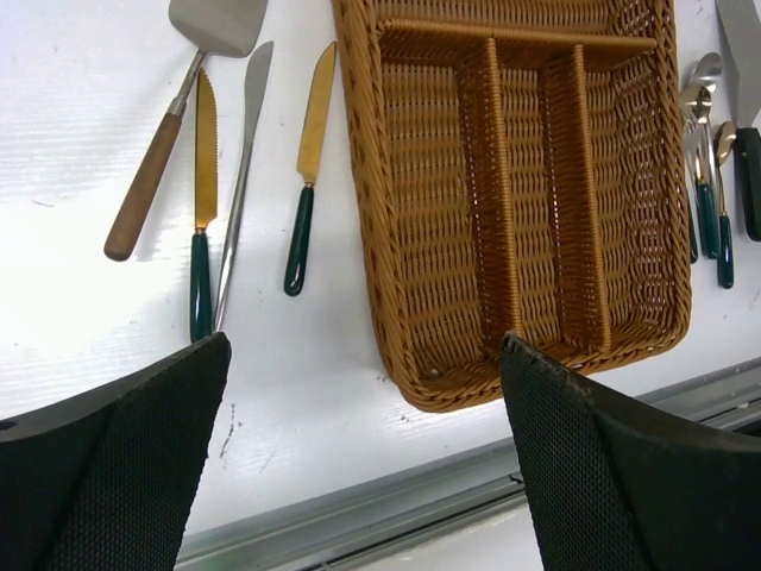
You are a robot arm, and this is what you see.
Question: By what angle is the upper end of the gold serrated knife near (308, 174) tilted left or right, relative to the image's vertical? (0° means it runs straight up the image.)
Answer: 7 degrees right

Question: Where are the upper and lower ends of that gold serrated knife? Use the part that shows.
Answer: (326, 40) and (293, 296)

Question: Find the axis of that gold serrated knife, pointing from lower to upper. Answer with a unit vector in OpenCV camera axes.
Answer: [0.12, -0.99, 0.04]

